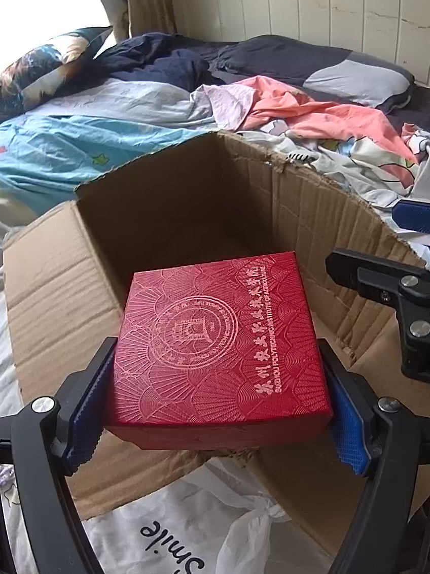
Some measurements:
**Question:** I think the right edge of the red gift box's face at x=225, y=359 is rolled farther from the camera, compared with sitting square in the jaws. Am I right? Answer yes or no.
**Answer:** No

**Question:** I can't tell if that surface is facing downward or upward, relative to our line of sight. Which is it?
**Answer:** Upward

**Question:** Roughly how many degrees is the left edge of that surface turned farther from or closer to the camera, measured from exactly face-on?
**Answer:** 10 degrees farther from the camera

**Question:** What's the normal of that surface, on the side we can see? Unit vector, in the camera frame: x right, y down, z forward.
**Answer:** [-0.17, -0.67, -0.72]

